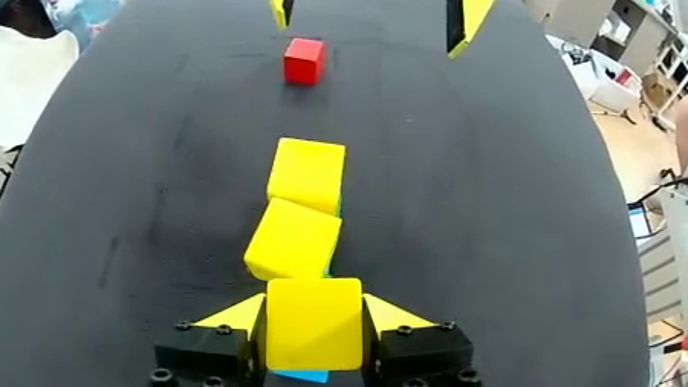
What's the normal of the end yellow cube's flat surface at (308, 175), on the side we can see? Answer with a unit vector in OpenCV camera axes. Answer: x=0.11, y=-0.44, z=-0.89
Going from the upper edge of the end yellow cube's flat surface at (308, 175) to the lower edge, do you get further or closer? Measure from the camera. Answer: closer
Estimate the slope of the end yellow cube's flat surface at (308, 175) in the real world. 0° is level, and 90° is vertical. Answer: 2 degrees
